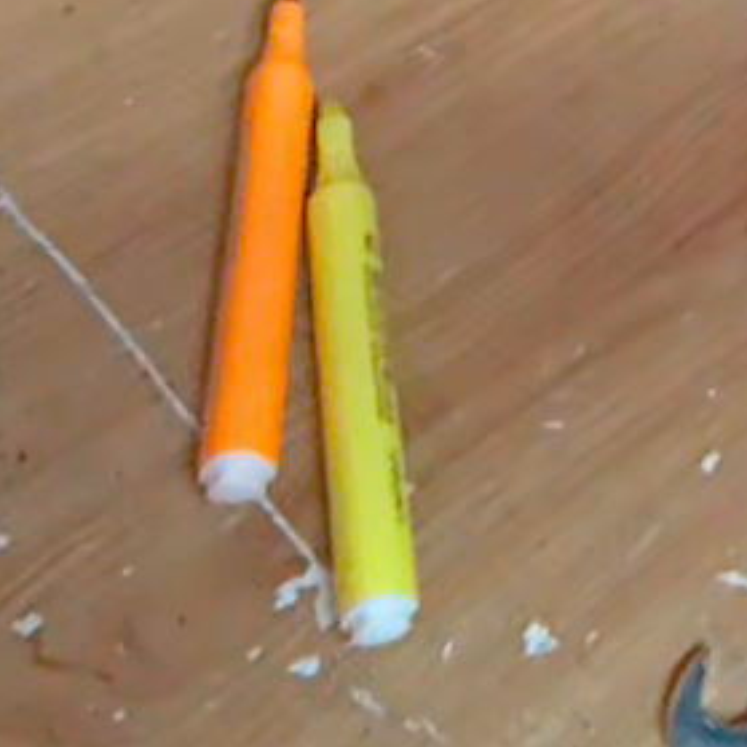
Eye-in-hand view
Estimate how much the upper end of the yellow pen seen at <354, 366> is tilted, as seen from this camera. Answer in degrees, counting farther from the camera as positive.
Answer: 27
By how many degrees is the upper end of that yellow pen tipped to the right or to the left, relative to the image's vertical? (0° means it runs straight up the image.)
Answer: 5 degrees left.
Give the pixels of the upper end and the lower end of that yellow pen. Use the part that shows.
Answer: <330, 102> and <379, 644>
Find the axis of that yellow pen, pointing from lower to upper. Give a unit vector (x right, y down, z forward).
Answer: x=-0.13, y=-0.89, z=0.45
